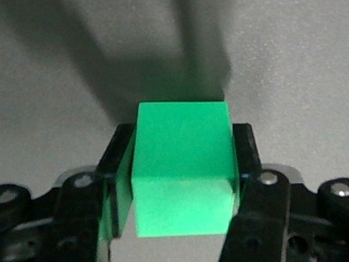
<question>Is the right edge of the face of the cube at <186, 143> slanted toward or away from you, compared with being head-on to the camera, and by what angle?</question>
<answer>away by 2 deg</answer>
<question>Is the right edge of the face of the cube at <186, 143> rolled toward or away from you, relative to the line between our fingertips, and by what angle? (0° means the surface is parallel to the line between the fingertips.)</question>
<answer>away by 5 deg</answer>
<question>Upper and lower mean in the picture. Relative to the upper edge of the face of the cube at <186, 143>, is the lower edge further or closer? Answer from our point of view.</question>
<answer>closer</answer>
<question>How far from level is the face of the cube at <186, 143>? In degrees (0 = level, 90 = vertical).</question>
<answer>89 deg</answer>
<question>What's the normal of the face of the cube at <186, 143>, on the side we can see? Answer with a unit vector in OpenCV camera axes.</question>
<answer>[0.01, -0.66, -0.75]</answer>
